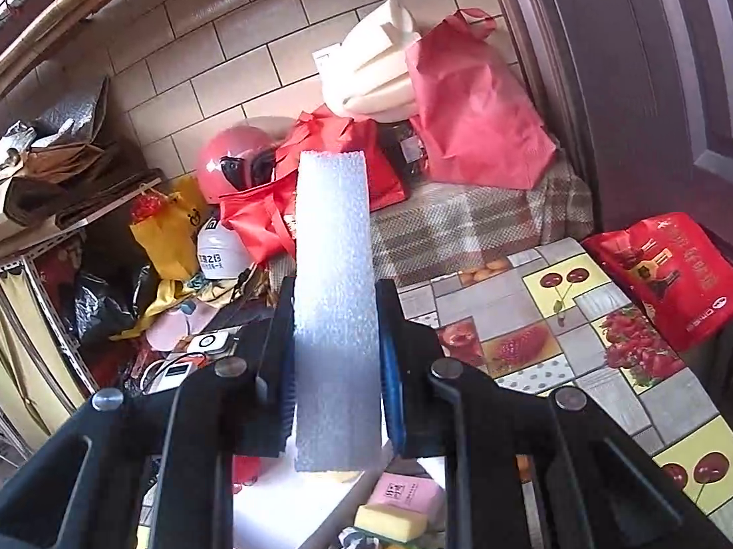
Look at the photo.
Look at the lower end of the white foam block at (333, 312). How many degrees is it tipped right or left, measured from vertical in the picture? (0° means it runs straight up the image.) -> Right by 1 degree
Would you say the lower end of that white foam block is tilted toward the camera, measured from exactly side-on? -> Yes
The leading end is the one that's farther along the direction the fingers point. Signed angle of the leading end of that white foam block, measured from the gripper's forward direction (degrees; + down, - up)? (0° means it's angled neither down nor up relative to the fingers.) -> -38
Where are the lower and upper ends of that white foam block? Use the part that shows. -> (338, 471) and (330, 150)
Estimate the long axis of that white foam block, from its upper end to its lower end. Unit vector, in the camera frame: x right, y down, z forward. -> [0.06, 0.91, -0.41]
